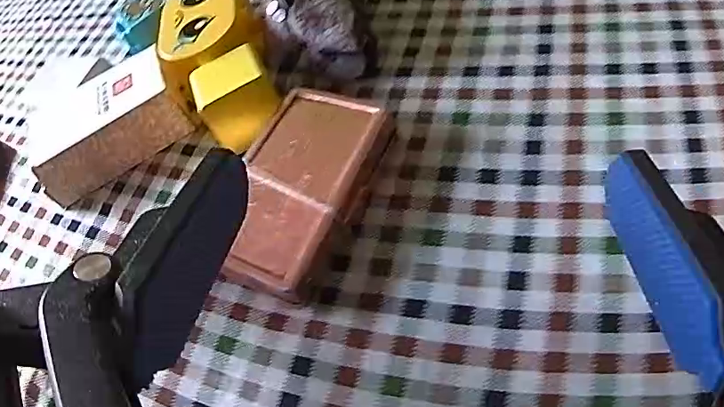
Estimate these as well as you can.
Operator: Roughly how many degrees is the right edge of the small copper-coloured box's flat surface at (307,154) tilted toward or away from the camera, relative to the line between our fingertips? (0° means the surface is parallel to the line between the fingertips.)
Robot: Toward by 12 deg.
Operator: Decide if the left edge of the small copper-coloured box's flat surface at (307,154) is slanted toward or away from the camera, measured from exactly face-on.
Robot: Away.
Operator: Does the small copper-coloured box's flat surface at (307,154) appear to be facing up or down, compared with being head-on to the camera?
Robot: Up.
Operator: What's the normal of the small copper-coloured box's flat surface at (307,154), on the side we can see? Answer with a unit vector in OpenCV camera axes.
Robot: (-0.28, -0.50, -0.82)
